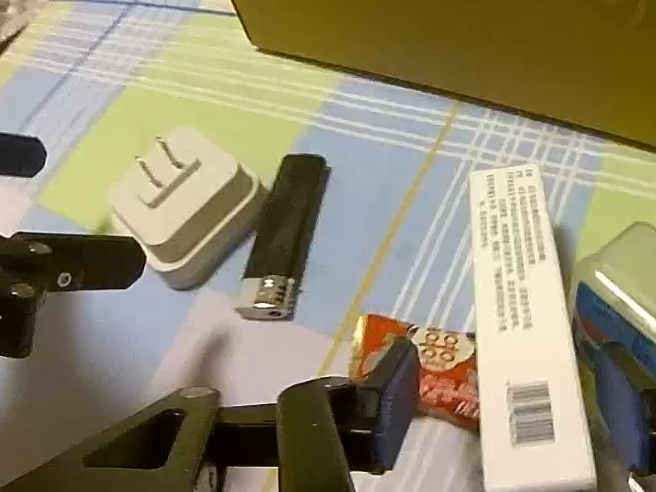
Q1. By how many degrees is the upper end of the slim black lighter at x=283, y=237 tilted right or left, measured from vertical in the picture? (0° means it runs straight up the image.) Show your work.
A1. Ends: upper x=305, y=151; lower x=264, y=323
Result: Right by 13°

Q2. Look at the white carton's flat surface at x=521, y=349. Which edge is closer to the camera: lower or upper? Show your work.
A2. Normal (right, down, forward): x=-0.33, y=-0.71, z=-0.62
Result: The lower edge

